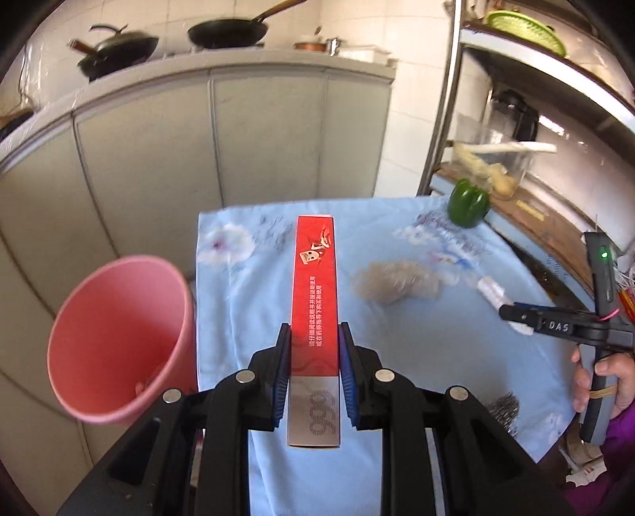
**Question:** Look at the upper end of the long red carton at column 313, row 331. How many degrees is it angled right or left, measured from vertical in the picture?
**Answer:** 0°.

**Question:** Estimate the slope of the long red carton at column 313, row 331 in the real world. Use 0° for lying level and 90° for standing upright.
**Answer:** 8°.

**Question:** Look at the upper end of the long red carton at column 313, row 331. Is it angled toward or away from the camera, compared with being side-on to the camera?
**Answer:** Away.

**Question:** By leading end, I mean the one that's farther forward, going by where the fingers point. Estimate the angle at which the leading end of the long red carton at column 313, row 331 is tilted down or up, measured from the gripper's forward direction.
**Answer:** 38° up.

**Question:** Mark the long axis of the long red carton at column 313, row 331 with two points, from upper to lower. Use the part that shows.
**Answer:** column 314, row 215 and column 313, row 447

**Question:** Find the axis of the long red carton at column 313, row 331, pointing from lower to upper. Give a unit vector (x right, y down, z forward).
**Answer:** [0.00, -0.77, 0.64]

